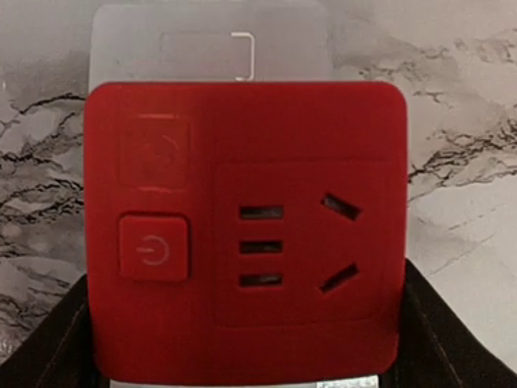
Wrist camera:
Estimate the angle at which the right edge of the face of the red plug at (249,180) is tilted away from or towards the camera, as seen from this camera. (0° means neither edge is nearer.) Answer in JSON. {"direction": "away", "degrees": 4}
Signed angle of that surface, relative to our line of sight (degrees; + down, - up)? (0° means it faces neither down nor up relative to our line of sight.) 5
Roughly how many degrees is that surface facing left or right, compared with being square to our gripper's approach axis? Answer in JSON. {"direction": "right", "degrees": 2}
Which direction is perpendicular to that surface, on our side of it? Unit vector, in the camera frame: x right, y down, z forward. x=0.09, y=0.12, z=-0.99
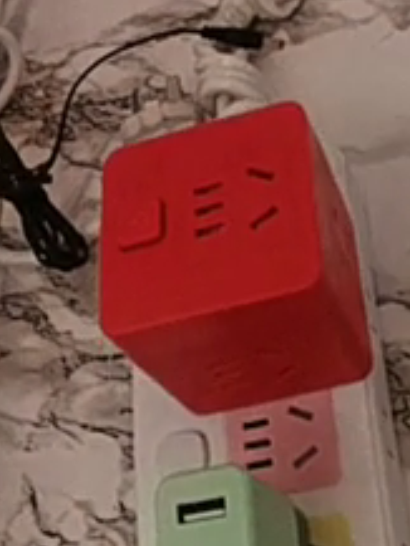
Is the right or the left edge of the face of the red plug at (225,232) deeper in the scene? the left edge
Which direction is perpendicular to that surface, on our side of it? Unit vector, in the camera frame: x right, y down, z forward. x=-0.36, y=-0.47, z=-0.80
